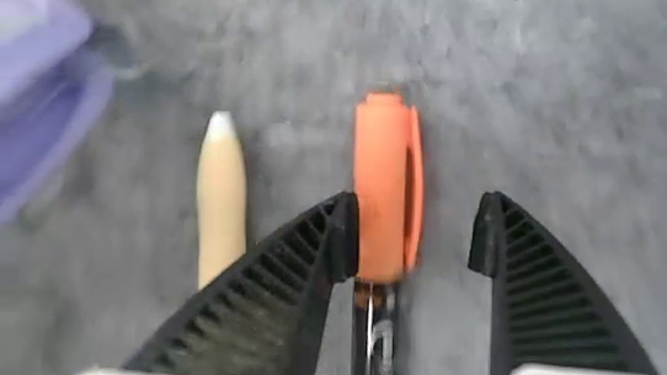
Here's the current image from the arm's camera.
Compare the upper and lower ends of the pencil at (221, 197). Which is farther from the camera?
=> lower
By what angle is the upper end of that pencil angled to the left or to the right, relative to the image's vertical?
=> 0 degrees
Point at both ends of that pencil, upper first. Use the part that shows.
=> (221, 111) and (220, 287)
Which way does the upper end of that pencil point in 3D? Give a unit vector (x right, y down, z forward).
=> x=0.00, y=-0.99, z=-0.14
